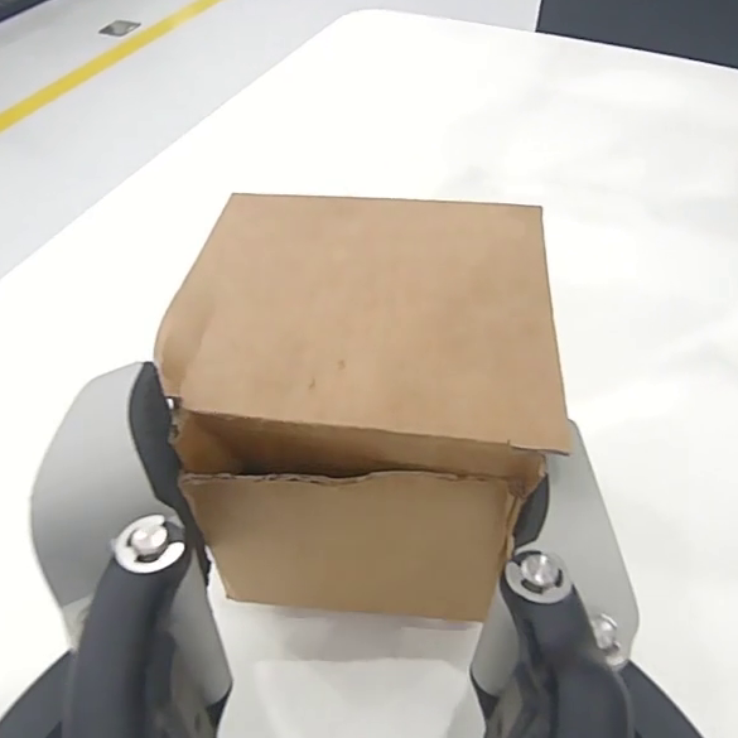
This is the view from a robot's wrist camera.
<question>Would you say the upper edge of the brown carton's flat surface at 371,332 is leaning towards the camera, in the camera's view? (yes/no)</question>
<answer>no</answer>
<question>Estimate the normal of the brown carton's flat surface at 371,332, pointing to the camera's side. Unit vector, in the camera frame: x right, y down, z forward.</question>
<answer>x=-0.01, y=-0.69, z=-0.73</answer>
